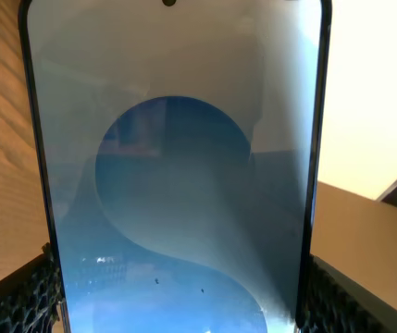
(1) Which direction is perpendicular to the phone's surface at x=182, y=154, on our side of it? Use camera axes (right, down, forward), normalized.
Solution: [0.06, 0.25, -0.97]
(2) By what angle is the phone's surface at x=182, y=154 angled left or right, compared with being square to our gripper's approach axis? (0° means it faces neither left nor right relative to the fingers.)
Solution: right by 1°
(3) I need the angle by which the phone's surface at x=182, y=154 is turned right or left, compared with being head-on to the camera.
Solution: right by 1°
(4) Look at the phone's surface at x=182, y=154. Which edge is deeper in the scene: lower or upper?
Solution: lower
